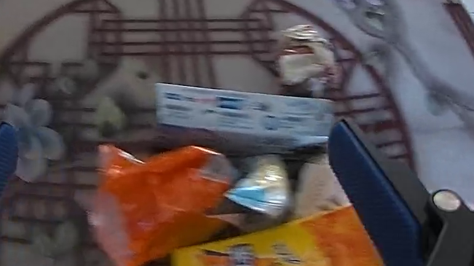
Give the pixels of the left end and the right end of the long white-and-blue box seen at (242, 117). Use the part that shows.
(152, 100) and (332, 130)

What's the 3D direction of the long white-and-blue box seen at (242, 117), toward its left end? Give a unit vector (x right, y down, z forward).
[-0.97, -0.17, -0.19]

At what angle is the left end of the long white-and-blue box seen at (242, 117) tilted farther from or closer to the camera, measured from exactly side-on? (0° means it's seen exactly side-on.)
12 degrees closer to the camera

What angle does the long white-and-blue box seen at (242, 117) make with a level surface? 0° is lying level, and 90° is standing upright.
3 degrees

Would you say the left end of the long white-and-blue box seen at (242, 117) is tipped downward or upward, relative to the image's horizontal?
Upward

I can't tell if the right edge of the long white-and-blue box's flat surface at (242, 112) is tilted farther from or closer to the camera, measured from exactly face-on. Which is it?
Farther from the camera

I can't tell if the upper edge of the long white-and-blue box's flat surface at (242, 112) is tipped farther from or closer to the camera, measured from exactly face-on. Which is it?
Farther from the camera

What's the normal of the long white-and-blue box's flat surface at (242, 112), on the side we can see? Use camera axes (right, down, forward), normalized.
[0.23, -0.42, -0.88]

